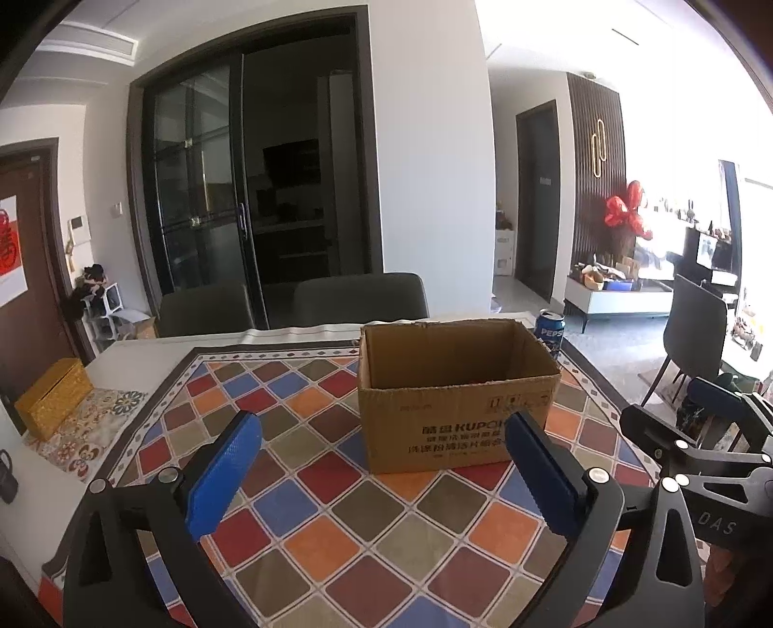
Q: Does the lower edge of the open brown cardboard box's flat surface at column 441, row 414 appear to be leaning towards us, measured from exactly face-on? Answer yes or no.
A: no
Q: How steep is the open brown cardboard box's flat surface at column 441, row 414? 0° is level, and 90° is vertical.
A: 88 degrees
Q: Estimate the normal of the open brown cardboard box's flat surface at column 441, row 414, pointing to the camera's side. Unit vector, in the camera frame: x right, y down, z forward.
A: [0.02, 0.42, -0.91]
